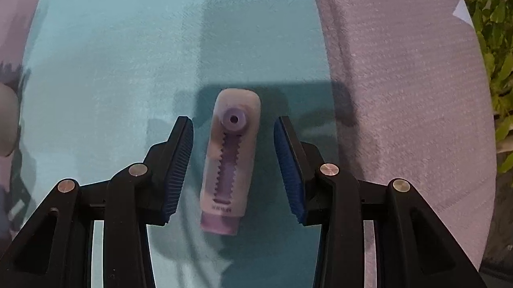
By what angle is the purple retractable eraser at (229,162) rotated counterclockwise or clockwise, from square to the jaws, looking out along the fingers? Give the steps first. Ends: upper (237,88); lower (220,234)
Axis, lower to upper (right, down, forward): x=0.10, y=-0.99, z=-0.05
Fingers: x=-0.08, y=-0.57, z=0.82
Result: clockwise by 7°
